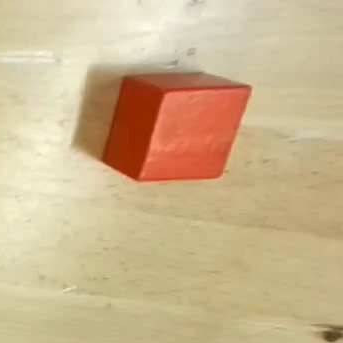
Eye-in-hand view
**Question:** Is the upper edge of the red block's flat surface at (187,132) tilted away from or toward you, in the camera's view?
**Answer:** toward me

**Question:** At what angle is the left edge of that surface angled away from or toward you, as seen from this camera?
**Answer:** 34 degrees toward me

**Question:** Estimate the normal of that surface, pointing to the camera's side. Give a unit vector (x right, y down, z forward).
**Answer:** x=0.52, y=0.34, z=-0.79

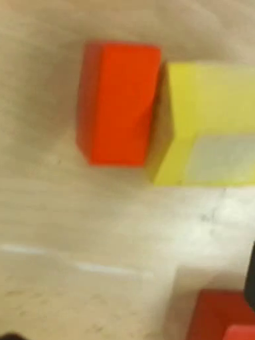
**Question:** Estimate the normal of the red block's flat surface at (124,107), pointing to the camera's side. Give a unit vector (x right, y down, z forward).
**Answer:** x=0.20, y=0.25, z=-0.95

